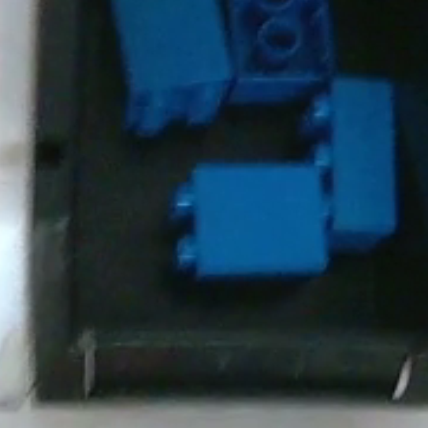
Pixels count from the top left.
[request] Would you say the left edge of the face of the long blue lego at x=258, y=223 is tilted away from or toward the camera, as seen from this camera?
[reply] toward the camera
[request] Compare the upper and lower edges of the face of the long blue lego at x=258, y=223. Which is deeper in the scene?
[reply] the upper edge
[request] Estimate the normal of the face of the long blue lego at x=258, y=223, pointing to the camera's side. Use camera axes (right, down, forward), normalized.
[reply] [0.14, -0.27, -0.95]
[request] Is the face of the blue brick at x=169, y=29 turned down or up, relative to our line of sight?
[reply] up
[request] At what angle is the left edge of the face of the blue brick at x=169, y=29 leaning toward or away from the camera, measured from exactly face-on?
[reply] 8° toward the camera
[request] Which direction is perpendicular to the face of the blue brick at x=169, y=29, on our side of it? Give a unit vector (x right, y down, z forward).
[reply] [0.16, -0.29, -0.94]
